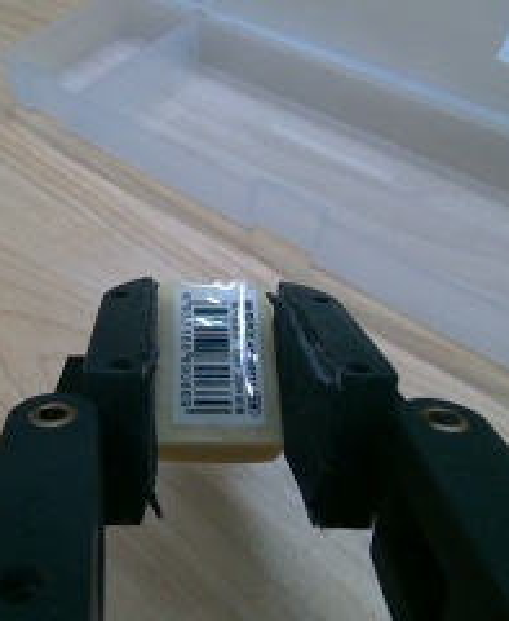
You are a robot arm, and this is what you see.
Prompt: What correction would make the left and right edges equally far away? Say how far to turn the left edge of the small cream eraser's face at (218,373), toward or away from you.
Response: turn it away from me by 4 degrees

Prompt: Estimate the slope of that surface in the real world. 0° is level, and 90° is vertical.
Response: 6 degrees

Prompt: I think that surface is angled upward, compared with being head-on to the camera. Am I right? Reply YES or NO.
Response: YES

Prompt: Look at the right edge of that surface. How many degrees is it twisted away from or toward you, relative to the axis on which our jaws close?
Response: toward by 1 degree

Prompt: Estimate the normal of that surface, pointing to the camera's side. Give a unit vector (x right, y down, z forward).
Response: x=0.11, y=-0.51, z=-0.85

